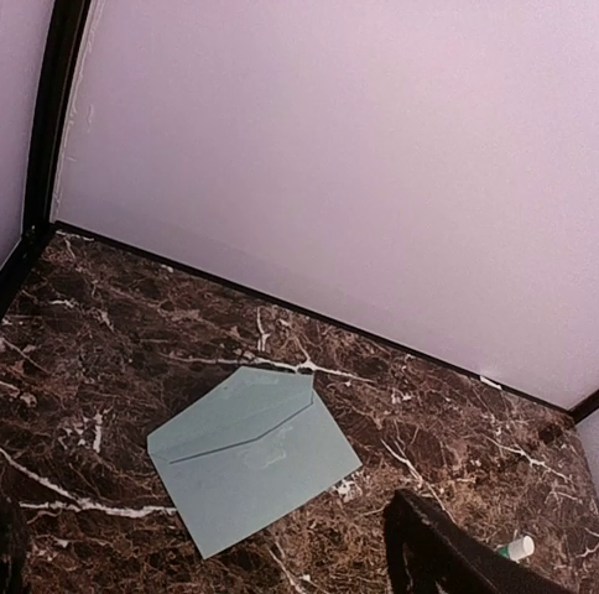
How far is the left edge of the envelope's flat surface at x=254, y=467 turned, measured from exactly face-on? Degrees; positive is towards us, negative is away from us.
27
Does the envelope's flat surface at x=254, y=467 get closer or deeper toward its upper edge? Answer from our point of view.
deeper
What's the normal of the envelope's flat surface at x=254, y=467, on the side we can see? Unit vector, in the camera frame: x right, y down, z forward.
(0.48, -0.65, -0.59)
